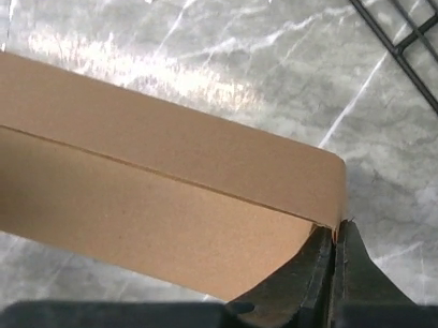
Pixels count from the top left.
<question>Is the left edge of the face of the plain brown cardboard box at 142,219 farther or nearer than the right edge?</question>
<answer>Farther</answer>
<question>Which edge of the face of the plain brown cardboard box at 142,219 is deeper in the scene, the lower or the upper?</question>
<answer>Lower</answer>
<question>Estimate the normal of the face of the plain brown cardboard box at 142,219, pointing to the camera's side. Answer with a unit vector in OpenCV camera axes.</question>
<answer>[-0.34, 0.26, -0.90]</answer>
